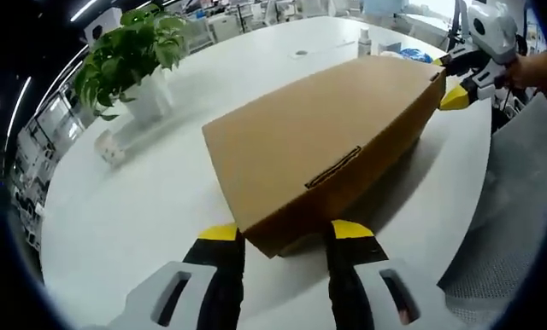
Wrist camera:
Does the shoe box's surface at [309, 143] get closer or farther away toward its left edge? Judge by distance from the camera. farther away
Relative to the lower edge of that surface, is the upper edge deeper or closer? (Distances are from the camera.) deeper
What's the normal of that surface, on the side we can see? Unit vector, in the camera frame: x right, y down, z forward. [-0.28, -0.68, -0.67]
